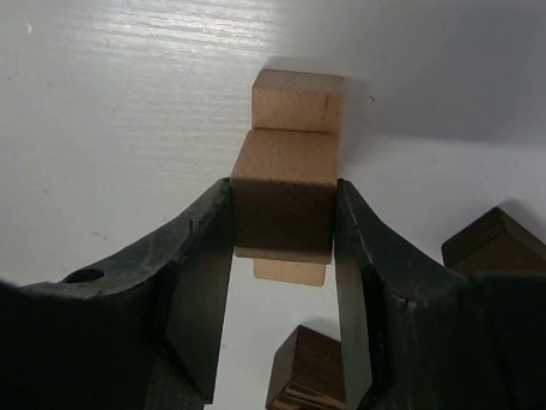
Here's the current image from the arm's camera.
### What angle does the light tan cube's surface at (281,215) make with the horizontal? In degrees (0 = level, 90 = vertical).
8 deg

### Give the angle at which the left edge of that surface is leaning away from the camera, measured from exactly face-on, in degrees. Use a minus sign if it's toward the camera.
7

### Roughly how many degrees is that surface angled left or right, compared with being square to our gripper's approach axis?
Left by 4 deg

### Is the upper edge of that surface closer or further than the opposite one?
Closer

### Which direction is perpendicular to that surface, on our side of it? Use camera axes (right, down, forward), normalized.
(-0.13, 0.53, -0.84)

